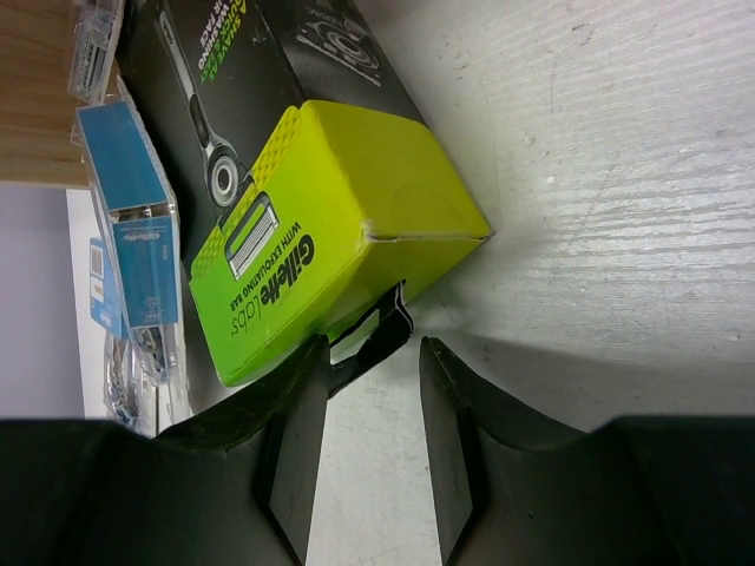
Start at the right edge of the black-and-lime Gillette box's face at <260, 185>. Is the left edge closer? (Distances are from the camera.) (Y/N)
N
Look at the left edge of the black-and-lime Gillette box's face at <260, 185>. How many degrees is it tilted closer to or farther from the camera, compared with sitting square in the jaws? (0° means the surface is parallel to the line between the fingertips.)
farther by 44 degrees
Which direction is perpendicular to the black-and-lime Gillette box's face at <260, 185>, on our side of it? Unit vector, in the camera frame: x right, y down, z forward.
(-0.69, 0.08, -0.72)
